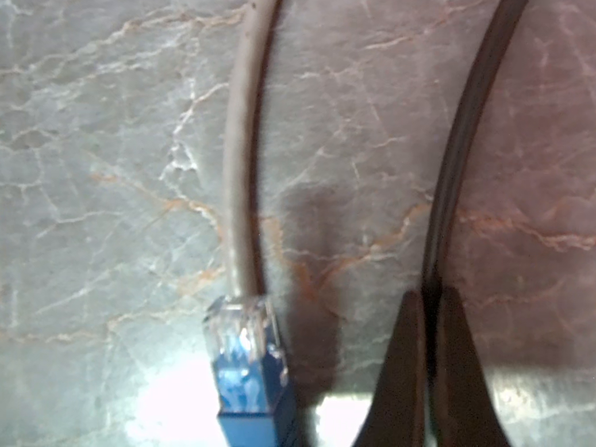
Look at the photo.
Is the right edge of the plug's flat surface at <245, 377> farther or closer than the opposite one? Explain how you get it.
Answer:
Normal (right, down, forward): x=-0.37, y=0.39, z=-0.84
Result: closer
